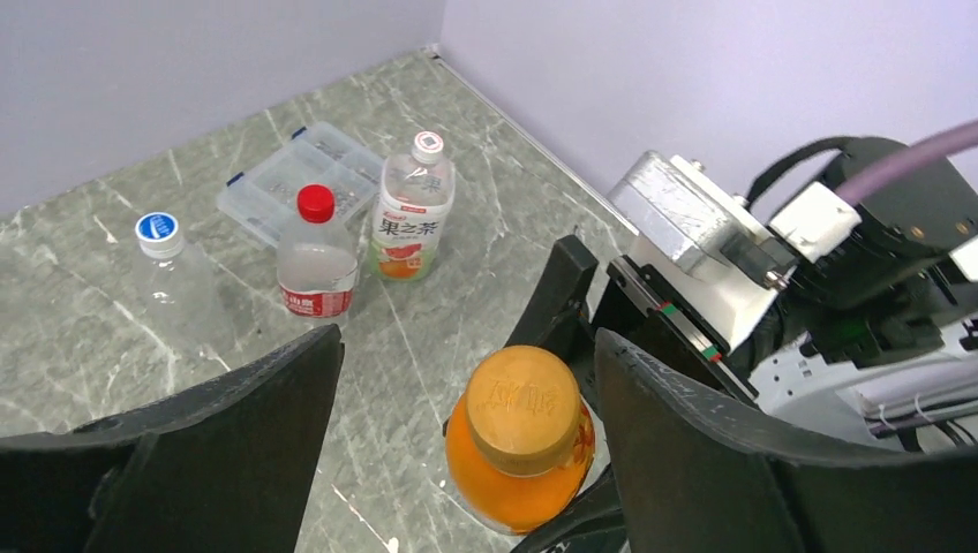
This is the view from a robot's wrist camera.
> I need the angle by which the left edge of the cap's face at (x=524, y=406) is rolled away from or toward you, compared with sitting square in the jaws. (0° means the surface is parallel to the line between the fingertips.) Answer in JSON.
{"direction": "away", "degrees": 10}
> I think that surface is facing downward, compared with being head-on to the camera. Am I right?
no
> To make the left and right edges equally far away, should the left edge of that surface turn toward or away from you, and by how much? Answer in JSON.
{"turn": "toward", "degrees": 6}
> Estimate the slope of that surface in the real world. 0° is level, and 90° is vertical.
26 degrees
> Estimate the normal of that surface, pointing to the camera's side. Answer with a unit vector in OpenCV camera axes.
[-0.16, -0.46, -0.87]
